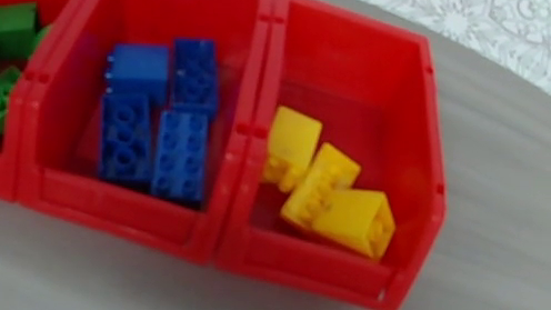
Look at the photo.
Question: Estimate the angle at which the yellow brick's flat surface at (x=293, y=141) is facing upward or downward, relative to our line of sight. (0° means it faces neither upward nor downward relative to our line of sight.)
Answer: up by 31 deg

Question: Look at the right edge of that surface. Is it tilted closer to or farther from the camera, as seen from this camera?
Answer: farther

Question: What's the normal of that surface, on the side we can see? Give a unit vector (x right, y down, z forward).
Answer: x=0.24, y=-0.47, z=-0.85

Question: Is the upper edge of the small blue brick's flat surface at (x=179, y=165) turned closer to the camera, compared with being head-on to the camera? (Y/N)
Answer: N

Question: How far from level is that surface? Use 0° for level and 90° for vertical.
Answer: 2 deg

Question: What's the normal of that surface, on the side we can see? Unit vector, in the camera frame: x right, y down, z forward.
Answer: x=0.20, y=-0.53, z=-0.83

